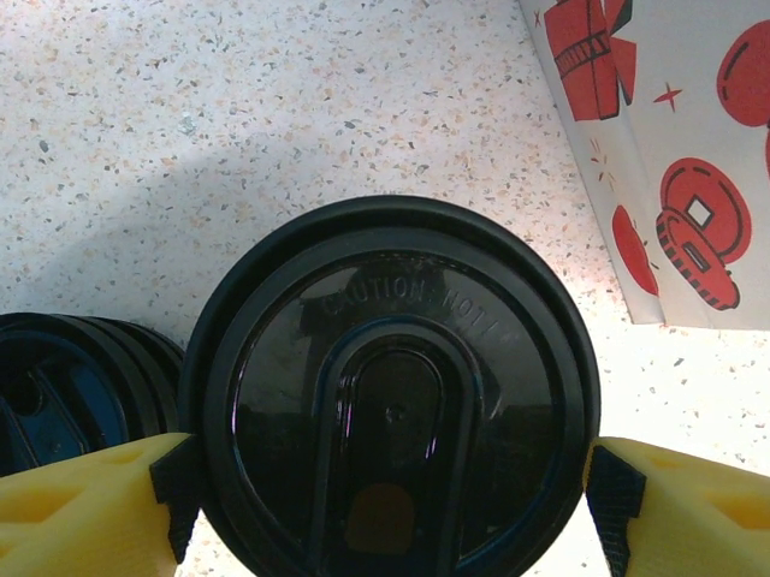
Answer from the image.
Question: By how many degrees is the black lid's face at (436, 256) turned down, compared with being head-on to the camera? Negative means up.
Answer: -4

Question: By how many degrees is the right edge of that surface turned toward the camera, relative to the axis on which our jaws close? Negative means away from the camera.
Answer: -3

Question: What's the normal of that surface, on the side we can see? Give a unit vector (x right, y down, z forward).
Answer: (0.04, 0.00, -1.00)

